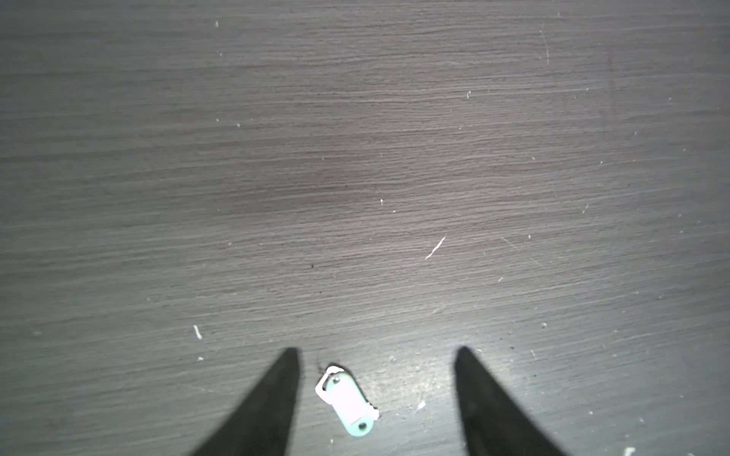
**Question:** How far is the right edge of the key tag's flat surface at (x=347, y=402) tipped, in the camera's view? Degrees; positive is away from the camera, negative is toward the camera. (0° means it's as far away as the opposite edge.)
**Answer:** 2

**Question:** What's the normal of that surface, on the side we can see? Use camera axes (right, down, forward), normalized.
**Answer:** [0.08, 0.00, -1.00]

